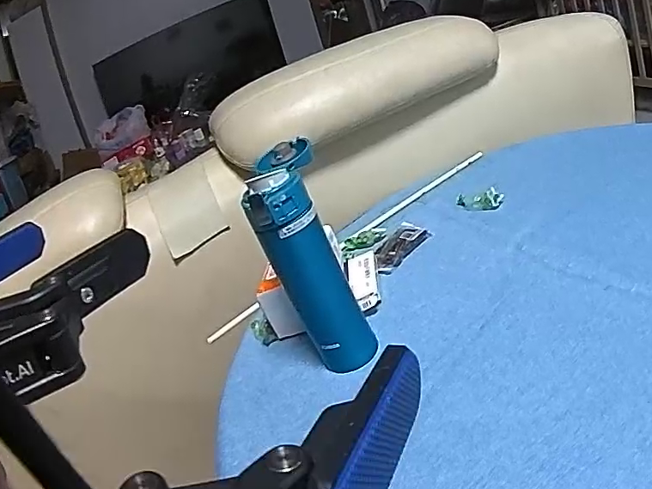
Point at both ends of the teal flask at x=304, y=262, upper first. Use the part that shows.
x=256, y=153 and x=359, y=369
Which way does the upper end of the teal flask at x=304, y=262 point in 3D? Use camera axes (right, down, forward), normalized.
(-0.38, -0.84, -0.39)
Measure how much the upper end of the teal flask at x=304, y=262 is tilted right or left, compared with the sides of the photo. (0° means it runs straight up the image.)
left by 25°
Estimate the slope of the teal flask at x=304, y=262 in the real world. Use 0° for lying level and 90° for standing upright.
89°
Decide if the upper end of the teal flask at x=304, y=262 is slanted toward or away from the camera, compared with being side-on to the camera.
toward the camera
